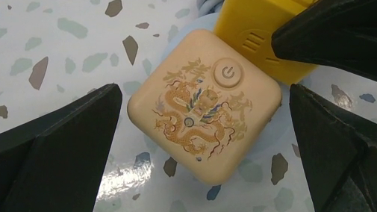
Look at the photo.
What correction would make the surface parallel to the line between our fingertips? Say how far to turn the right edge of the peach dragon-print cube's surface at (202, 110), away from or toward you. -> turn it 1° toward me
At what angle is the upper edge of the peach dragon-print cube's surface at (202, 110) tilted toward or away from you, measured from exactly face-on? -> 6° away from me
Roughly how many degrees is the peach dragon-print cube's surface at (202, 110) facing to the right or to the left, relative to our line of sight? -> 1° to the left
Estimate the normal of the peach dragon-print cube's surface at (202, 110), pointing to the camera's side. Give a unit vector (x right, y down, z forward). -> (-0.07, -0.11, -0.99)
